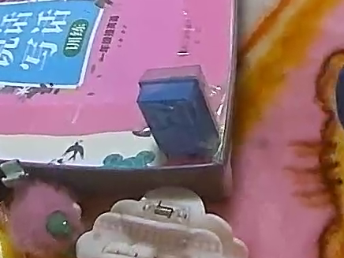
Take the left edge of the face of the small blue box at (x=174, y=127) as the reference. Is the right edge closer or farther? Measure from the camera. Closer
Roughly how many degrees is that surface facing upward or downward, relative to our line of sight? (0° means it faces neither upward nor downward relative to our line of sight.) 47 deg downward
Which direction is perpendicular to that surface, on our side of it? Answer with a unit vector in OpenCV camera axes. (-0.25, 0.71, -0.65)
